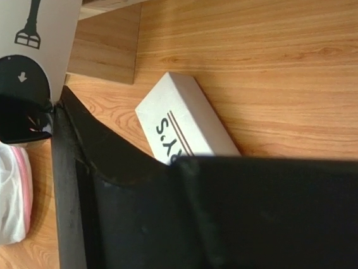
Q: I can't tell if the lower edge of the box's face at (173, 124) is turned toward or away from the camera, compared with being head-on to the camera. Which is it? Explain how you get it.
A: Normal (right, down, forward): [-0.72, -0.12, -0.68]
Result: Toward the camera.
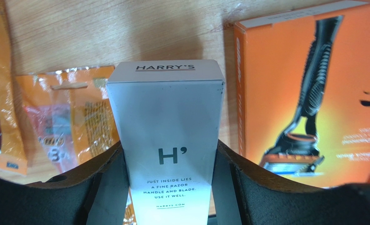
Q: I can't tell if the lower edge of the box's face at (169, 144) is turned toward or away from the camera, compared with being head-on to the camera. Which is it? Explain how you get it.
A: Normal (right, down, forward): [0.11, 0.53, -0.84]
Result: Away from the camera.
